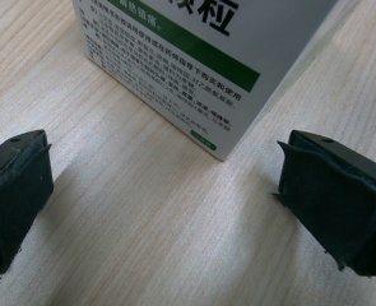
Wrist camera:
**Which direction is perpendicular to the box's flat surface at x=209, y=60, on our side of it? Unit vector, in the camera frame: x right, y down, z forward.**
x=-0.61, y=0.68, z=-0.41

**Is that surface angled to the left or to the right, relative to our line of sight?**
to the left

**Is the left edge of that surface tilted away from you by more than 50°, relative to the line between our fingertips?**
no

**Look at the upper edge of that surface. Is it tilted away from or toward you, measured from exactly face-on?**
toward me

